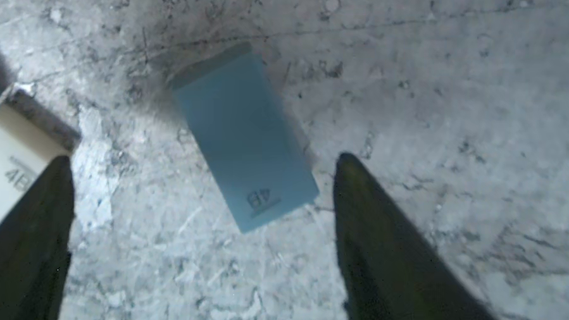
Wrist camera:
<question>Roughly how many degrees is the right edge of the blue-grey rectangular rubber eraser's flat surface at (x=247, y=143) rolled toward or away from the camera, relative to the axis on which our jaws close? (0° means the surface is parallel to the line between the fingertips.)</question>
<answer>Away by 3°</answer>
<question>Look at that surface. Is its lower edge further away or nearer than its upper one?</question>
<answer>Further away</answer>
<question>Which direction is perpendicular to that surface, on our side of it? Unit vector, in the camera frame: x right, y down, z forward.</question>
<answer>[0.20, 0.51, -0.84]</answer>
